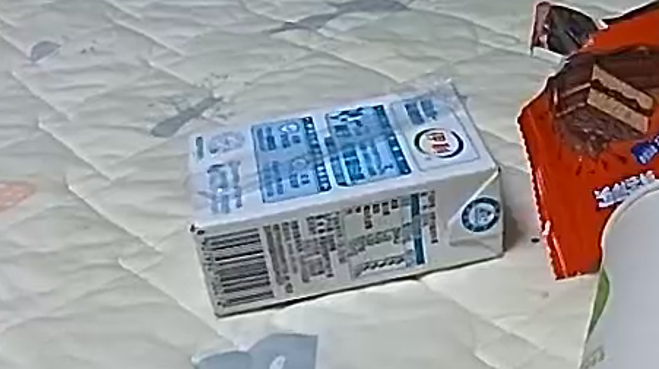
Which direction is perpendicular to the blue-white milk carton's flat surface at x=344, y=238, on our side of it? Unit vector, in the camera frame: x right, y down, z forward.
[0.17, 0.53, -0.83]
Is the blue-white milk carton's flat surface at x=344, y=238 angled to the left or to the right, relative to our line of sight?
to the right
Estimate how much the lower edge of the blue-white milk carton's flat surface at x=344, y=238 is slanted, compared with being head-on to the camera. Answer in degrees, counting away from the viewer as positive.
36
